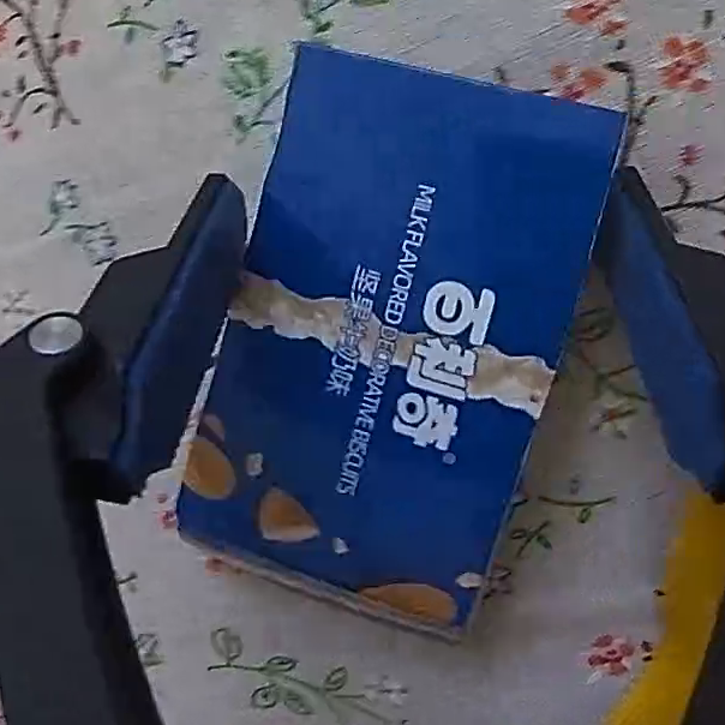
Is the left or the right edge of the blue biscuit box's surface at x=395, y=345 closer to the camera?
right

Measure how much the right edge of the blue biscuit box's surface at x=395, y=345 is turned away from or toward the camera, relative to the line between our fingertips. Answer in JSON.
{"direction": "toward", "degrees": 12}

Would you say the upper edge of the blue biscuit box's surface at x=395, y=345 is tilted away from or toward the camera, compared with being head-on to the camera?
toward

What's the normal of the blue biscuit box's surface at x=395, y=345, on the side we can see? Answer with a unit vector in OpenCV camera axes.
(-0.28, 0.17, -0.94)

